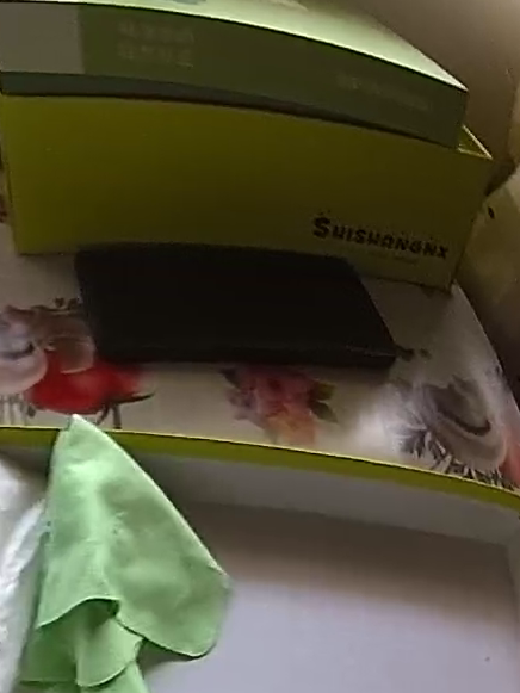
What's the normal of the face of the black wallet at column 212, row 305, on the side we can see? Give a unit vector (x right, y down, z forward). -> x=0.23, y=-0.70, z=-0.67
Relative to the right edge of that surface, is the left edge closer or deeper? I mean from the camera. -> Closer.
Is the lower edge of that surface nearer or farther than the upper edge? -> Nearer.
